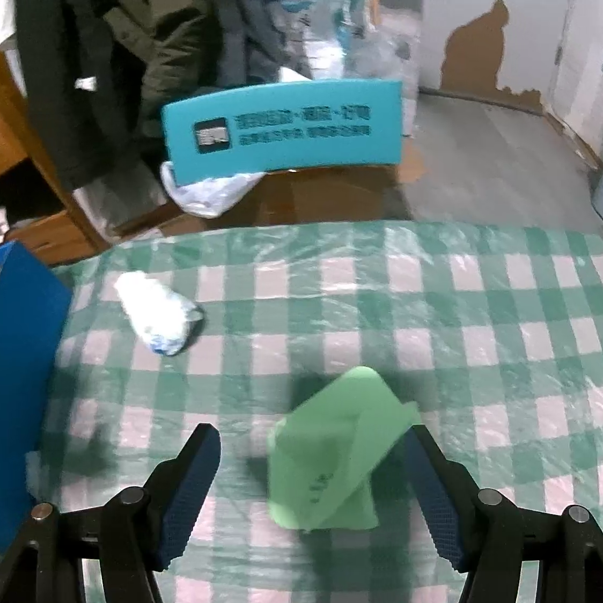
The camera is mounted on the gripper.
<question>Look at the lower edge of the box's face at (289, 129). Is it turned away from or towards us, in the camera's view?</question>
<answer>Away.</answer>
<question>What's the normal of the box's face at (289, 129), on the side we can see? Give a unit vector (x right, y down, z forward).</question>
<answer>x=0.00, y=0.63, z=-0.78</answer>
